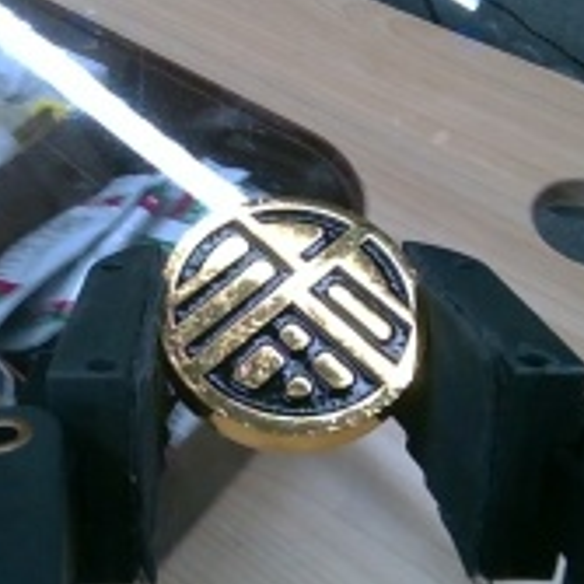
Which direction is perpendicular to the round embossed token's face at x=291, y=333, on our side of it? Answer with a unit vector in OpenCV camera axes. [0.01, -0.46, -0.89]
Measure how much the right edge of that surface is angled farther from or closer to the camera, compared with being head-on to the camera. 1 degree farther from the camera
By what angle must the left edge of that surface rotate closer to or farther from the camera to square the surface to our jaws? turn it 5 degrees closer to the camera
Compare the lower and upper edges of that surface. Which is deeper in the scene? the upper edge
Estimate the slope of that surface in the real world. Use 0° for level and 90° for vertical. 9 degrees
